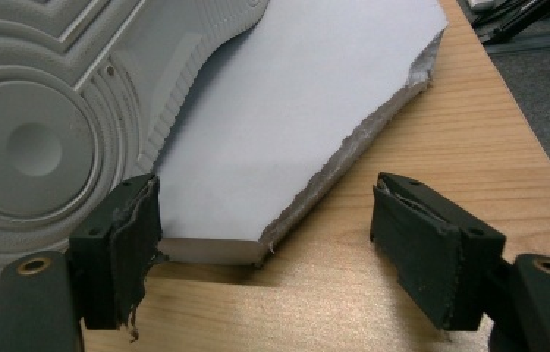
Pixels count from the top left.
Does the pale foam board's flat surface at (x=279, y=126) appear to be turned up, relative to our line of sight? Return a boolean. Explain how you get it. Normal (right, down, forward): x=-0.20, y=-0.62, z=-0.76
Result: true
